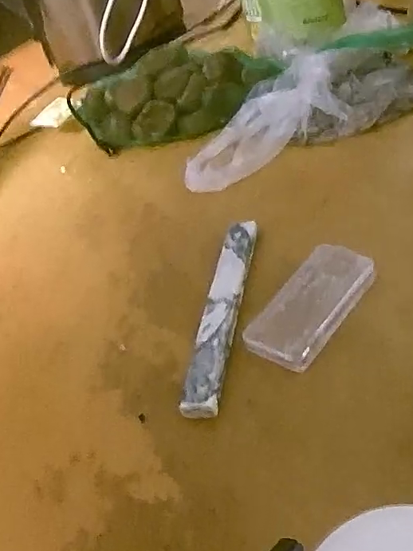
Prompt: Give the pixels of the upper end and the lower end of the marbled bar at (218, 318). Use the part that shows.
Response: (246, 219) and (194, 419)

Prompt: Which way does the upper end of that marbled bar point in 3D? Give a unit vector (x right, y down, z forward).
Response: (0.21, -0.71, 0.68)

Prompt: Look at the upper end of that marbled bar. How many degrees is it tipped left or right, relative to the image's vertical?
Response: 14 degrees right

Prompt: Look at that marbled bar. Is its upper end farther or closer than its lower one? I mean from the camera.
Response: farther

